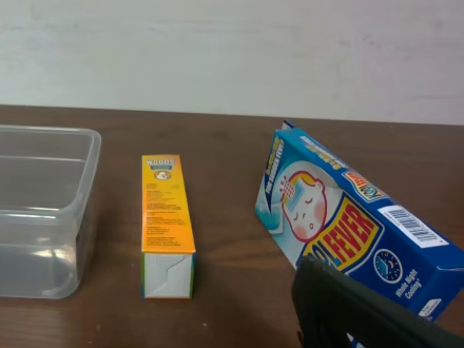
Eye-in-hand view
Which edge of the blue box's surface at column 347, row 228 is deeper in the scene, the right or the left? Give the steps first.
Normal (right, down, forward): x=-0.90, y=0.04, z=-0.44
Result: The left edge
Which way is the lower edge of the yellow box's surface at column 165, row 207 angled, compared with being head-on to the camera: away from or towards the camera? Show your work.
Normal (right, down, forward): x=0.14, y=-0.84, z=-0.53
Result: Towards the camera
